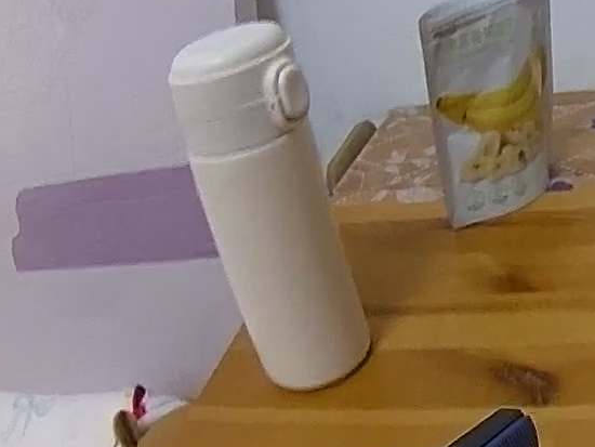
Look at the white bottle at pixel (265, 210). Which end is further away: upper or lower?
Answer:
Lower.
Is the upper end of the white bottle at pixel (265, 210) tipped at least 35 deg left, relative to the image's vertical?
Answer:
Nope.
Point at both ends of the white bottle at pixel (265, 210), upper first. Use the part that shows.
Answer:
(222, 30) and (323, 386)
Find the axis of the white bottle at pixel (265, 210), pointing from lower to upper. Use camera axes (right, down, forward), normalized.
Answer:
x=-0.25, y=-0.86, z=-0.44
